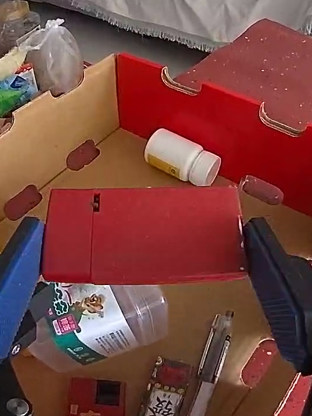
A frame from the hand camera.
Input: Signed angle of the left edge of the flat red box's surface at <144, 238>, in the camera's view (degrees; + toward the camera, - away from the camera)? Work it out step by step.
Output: Normal (right, down, forward): (0.04, -0.41, -0.91)
Result: 1
